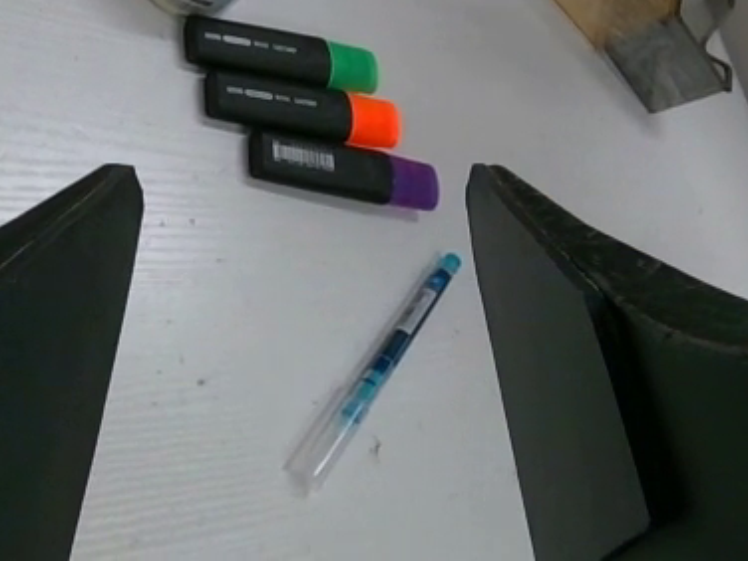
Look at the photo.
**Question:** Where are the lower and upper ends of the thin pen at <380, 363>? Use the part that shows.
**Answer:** <300, 482> and <454, 252>

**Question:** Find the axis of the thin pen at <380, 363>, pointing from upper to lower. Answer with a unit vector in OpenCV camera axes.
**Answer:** (-0.49, 0.63, -0.61)

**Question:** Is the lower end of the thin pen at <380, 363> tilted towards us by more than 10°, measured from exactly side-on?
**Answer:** Yes.

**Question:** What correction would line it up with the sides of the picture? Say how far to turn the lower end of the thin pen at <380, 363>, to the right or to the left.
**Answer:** Turn it 34° right.

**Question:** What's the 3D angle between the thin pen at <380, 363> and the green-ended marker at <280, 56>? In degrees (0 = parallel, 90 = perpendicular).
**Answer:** 40°.

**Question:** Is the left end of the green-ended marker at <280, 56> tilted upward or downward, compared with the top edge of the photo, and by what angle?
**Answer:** 11° up.

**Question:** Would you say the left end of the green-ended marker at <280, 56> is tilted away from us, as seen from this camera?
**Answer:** No.

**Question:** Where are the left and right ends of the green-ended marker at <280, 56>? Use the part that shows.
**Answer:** <179, 37> and <380, 74>

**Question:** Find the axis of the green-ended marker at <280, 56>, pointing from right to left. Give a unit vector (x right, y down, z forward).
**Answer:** (-0.79, 0.01, -0.62)

